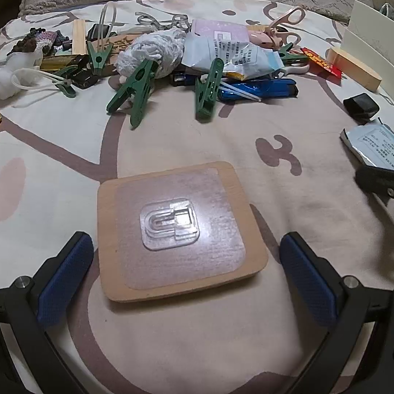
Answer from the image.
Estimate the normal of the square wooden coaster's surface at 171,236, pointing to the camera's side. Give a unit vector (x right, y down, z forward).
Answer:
(0.04, -0.51, -0.86)
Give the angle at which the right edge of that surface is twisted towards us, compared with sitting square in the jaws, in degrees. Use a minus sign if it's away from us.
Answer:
1
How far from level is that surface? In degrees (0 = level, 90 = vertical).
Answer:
4 degrees
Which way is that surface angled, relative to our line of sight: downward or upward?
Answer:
Up
